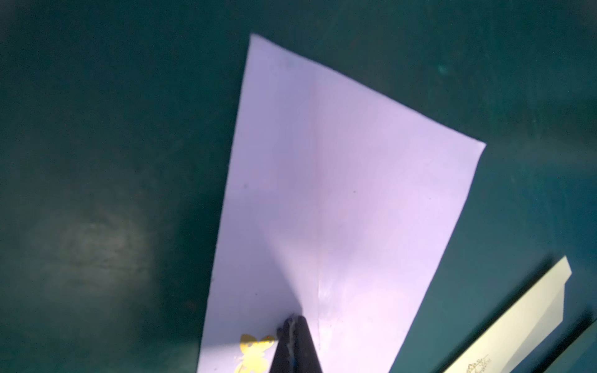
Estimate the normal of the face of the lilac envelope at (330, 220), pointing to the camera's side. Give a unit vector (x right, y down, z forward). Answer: (0.33, 0.29, -0.90)
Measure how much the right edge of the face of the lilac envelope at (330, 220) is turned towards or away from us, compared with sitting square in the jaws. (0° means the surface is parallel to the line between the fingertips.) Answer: Away by 18°.
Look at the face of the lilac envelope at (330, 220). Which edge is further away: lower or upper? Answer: Lower.
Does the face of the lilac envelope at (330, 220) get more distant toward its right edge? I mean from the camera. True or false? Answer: True.
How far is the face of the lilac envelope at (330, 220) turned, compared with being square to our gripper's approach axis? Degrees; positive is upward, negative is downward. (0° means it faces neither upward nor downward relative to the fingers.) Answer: 6
